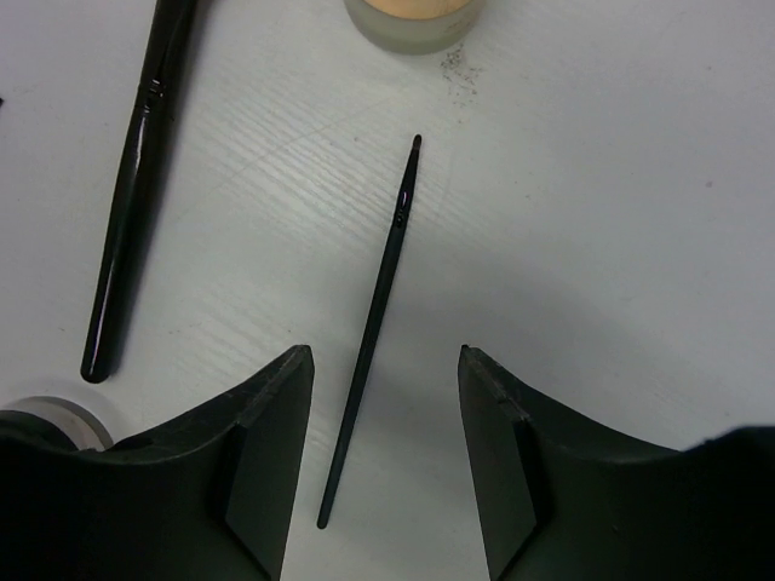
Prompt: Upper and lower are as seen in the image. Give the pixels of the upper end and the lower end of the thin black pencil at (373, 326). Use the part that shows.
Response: (422, 135) and (320, 528)

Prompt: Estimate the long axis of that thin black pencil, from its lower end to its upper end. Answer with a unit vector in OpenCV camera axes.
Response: [0.25, -0.96, -0.08]

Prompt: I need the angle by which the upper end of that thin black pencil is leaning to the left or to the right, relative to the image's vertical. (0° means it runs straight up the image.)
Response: 14° to the right.

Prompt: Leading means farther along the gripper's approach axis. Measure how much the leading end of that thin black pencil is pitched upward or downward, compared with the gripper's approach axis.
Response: 46° upward.

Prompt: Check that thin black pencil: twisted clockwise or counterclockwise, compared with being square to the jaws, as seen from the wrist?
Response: Clockwise.

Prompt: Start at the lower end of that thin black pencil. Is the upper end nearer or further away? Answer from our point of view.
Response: Nearer.

